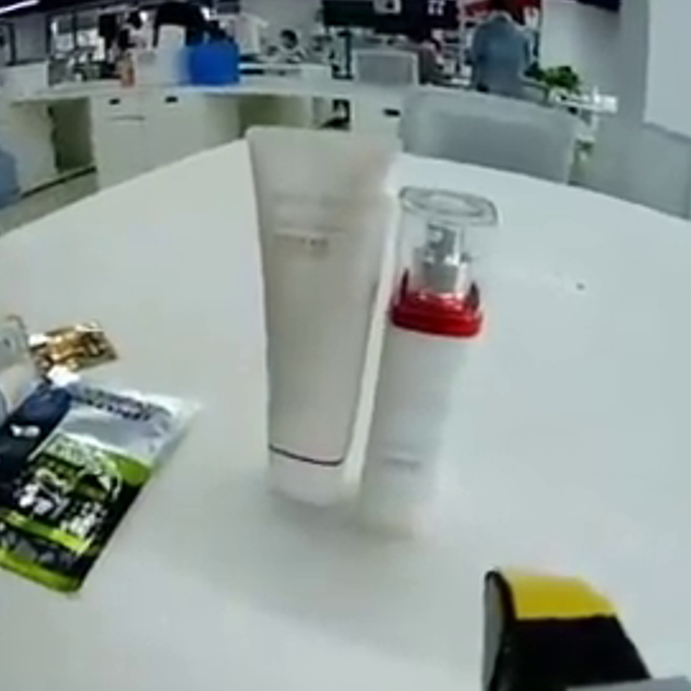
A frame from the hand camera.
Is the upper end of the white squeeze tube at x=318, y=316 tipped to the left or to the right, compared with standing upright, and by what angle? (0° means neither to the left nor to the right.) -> 0 degrees
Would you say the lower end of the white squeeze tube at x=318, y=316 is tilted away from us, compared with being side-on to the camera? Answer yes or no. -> yes
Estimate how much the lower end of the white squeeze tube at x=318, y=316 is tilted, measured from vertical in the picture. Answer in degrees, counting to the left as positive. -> 3
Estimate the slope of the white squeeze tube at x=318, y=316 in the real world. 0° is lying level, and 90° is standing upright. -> 86 degrees
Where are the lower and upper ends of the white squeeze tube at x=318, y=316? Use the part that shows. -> x=304, y=503 and x=322, y=128
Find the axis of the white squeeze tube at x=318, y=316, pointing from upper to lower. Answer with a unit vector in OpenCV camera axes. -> x=-0.08, y=0.89, z=0.46
